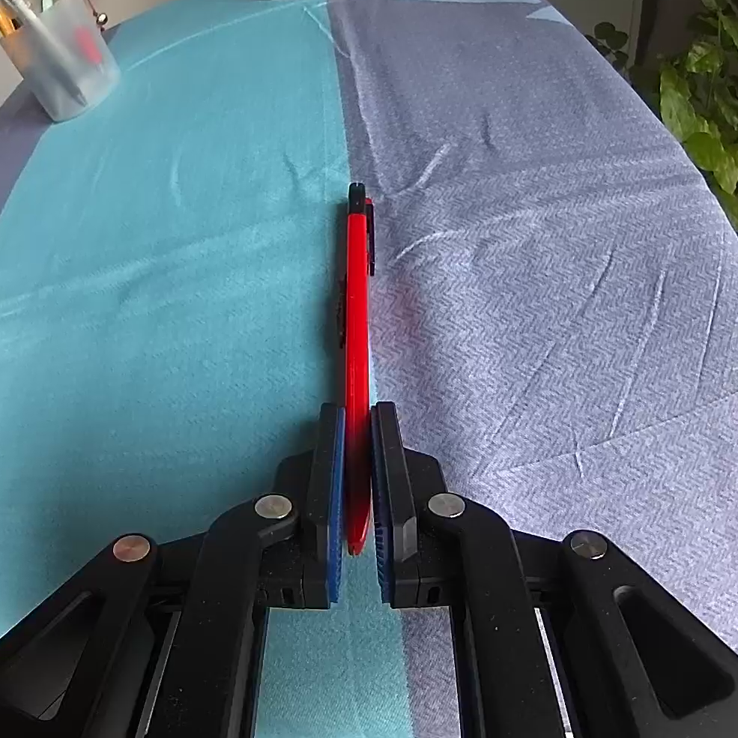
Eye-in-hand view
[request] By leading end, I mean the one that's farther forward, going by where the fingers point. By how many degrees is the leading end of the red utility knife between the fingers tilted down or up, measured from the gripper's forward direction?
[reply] 40 degrees up
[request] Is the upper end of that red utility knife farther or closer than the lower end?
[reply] farther
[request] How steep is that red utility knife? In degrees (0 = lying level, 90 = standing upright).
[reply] 3 degrees
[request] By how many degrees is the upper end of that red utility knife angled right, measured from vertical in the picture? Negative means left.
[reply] 0
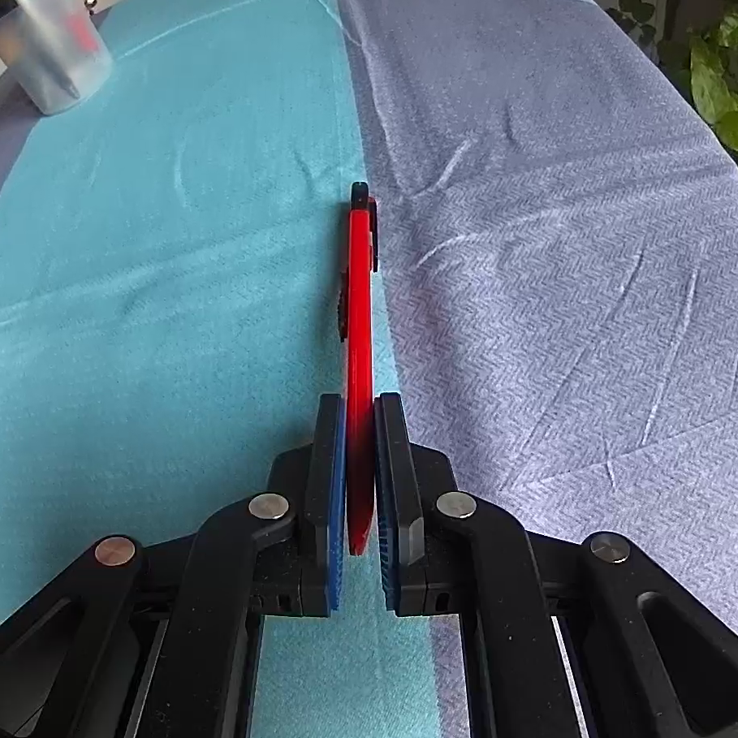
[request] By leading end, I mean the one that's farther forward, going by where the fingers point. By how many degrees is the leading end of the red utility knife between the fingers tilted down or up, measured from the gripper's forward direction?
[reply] 33 degrees up
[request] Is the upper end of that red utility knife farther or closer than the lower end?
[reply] farther
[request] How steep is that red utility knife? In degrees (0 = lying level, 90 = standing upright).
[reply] 7 degrees
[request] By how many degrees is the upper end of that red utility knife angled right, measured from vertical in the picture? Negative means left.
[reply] 0
